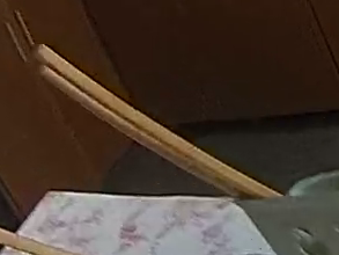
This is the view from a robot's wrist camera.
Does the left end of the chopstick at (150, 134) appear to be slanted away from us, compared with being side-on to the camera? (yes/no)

no

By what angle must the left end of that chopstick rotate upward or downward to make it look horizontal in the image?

turn it down by 32°

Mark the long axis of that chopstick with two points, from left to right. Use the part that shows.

(33, 53) and (274, 204)

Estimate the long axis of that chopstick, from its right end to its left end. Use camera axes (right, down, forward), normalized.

x=-0.81, y=-0.46, z=-0.36

